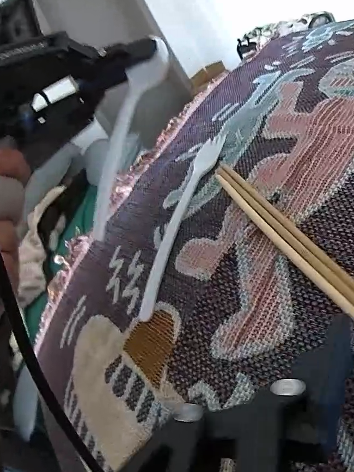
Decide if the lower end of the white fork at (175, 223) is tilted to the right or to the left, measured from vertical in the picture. left
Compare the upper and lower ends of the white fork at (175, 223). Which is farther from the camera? upper
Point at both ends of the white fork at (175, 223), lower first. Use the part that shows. (141, 321) and (220, 130)
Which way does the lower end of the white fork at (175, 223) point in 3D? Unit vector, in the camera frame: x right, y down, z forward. (-0.34, 0.81, -0.48)
